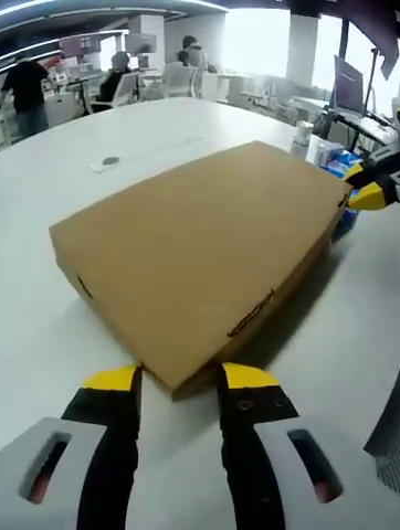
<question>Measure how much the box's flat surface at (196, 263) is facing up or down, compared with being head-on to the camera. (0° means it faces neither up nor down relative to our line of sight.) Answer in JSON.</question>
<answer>{"direction": "up", "degrees": 40}</answer>
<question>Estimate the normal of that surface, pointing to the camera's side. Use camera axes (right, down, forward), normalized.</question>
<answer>(0.07, -0.63, -0.77)</answer>
